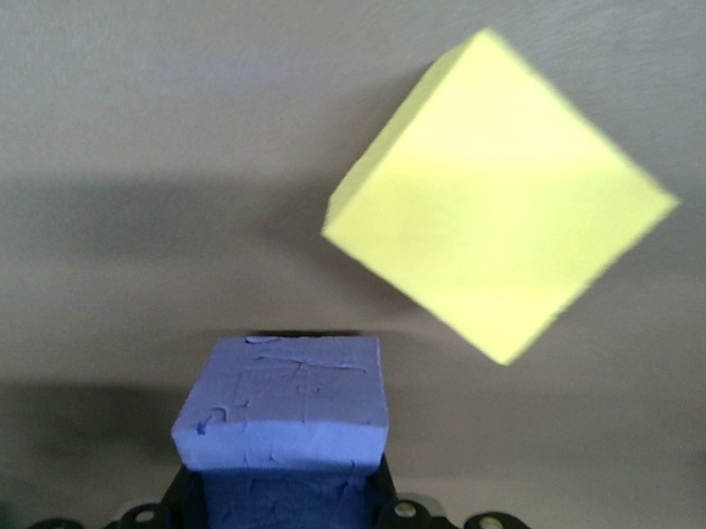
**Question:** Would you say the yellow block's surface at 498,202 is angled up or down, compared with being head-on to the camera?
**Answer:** down

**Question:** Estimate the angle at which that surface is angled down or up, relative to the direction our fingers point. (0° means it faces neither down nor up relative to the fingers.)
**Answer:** 14 deg down

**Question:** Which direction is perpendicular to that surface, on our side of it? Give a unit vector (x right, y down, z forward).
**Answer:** (-0.01, 0.28, -0.96)

